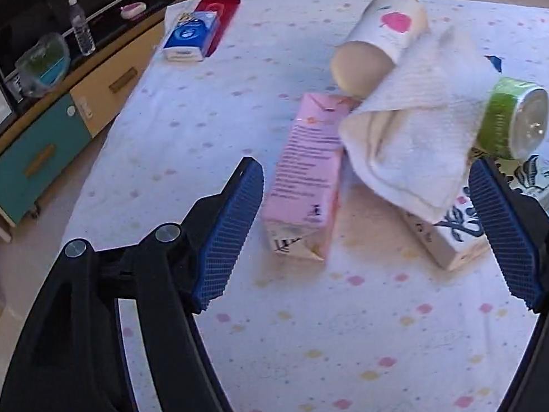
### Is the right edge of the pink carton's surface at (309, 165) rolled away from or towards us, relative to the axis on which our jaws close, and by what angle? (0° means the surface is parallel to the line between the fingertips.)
Away from us by 2 degrees

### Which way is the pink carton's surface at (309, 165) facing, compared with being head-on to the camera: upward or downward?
Upward

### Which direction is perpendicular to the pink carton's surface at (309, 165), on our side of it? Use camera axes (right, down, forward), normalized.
x=-0.13, y=-0.57, z=-0.81

